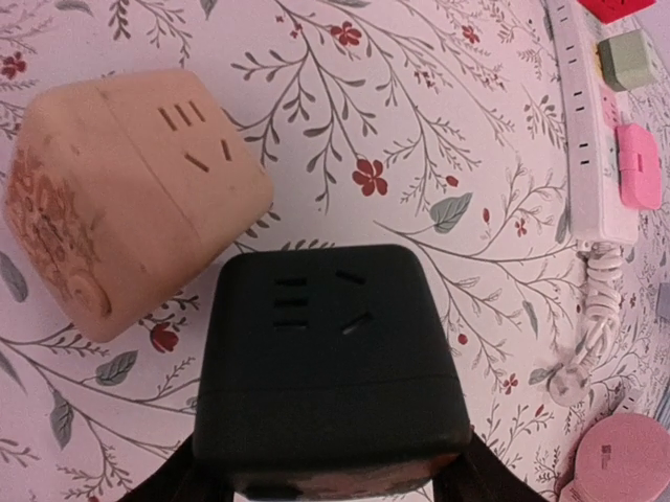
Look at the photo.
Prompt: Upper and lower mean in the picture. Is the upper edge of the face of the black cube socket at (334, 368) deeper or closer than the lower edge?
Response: deeper

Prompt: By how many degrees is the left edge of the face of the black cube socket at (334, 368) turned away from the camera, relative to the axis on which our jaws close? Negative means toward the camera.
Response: -2

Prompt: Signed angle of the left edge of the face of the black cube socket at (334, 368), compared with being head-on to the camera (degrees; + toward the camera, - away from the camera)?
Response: 3

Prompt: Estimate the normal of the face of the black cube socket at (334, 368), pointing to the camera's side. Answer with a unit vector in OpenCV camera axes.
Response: x=0.04, y=-0.71, z=-0.70

